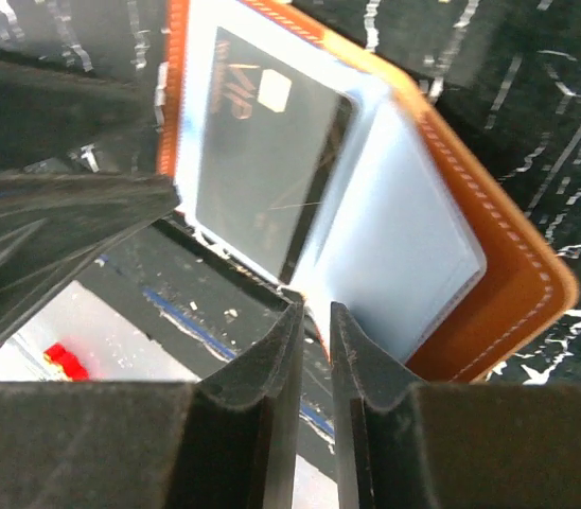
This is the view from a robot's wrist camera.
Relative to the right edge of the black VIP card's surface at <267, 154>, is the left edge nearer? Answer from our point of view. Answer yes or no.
no
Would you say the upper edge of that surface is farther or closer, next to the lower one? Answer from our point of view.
closer
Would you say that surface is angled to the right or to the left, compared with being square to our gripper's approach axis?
left
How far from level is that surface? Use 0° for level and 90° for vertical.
2 degrees
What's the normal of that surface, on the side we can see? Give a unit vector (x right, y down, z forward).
(-0.59, 0.48, -0.65)
